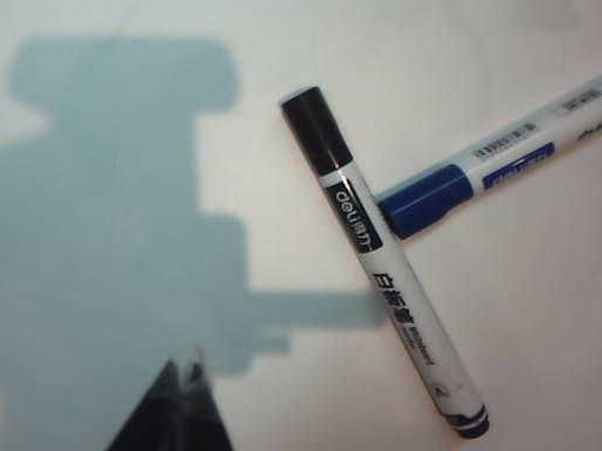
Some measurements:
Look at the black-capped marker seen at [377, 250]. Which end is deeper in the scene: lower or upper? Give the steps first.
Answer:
Ends: upper [295, 92]; lower [476, 437]
Axis, lower to upper (right, down, forward): (-0.46, -0.87, -0.19)
Result: Lower
